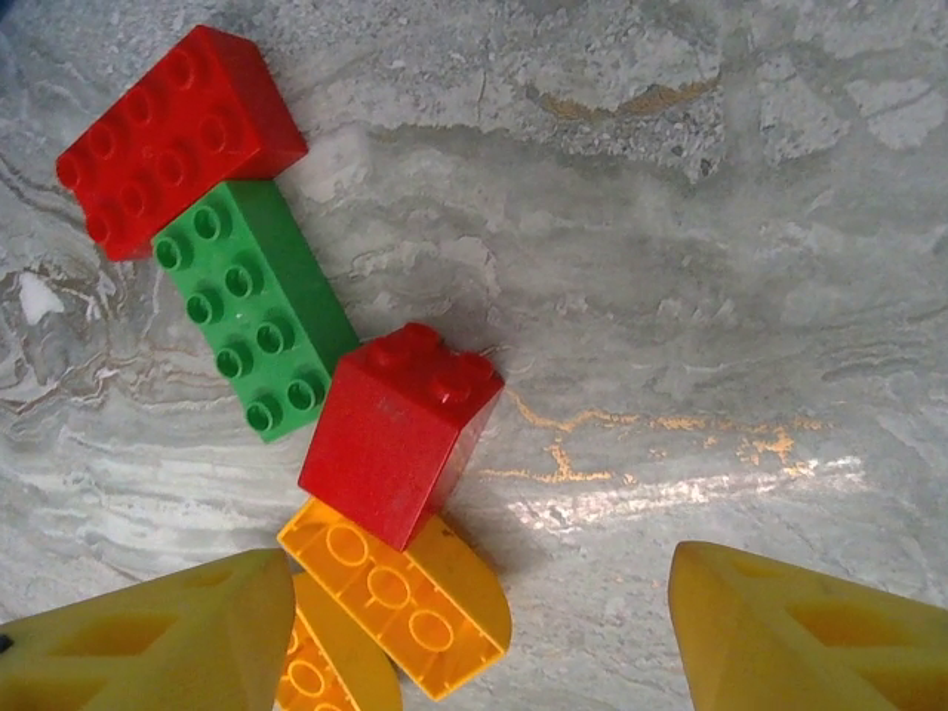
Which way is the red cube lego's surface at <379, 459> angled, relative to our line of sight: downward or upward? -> downward
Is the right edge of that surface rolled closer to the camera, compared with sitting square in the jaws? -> yes
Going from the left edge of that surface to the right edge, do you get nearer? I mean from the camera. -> yes
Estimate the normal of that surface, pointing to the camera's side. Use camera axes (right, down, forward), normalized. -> x=-0.32, y=0.26, z=-0.91
